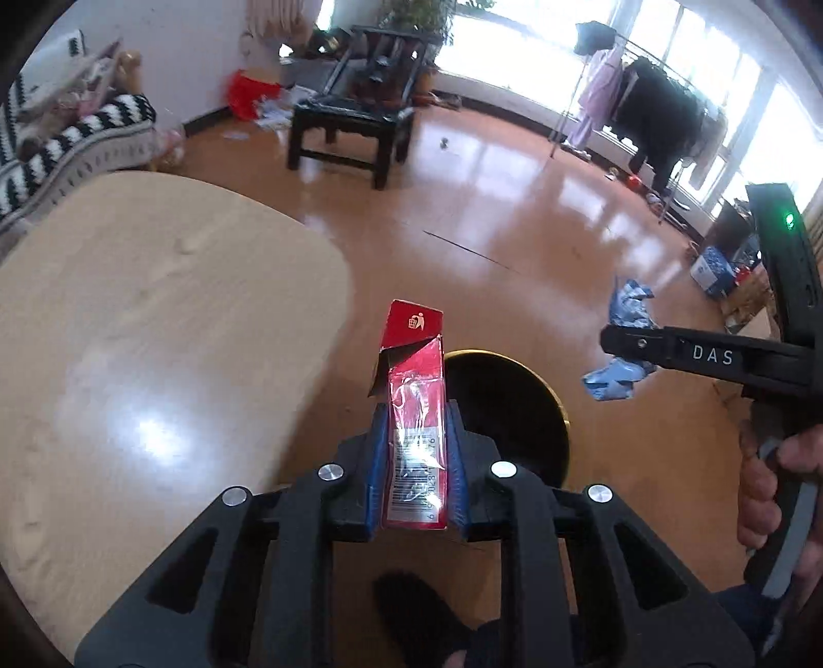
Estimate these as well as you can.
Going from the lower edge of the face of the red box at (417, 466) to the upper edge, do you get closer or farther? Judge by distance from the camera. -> farther
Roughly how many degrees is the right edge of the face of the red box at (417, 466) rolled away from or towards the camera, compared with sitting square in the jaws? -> 4 degrees towards the camera
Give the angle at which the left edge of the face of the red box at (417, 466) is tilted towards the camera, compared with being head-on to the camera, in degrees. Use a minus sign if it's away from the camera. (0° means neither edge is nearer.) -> -3
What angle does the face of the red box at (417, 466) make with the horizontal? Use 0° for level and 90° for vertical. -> 17 degrees
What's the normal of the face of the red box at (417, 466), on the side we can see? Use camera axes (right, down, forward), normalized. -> [-0.06, -0.67, -0.74]
